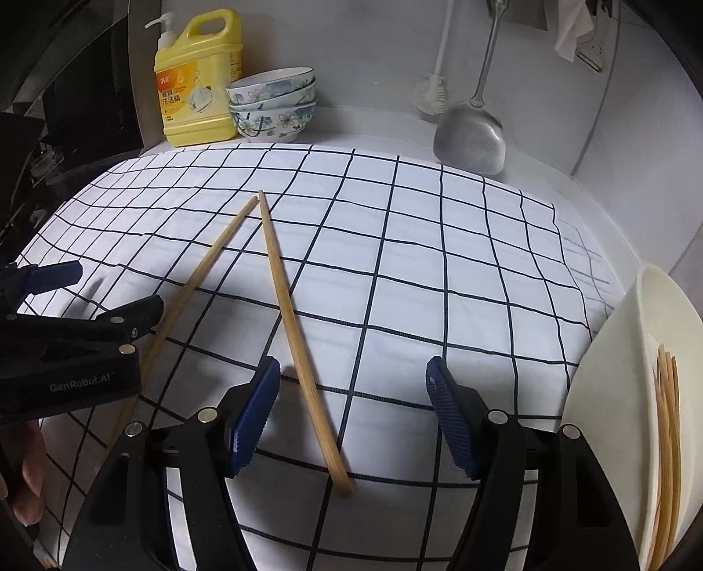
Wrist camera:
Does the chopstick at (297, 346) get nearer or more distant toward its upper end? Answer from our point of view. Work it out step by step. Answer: Ends: upper (261, 190); lower (347, 496)
Axis, lower to upper (right, down, forward): x=-0.34, y=-0.74, z=0.58
Result: more distant
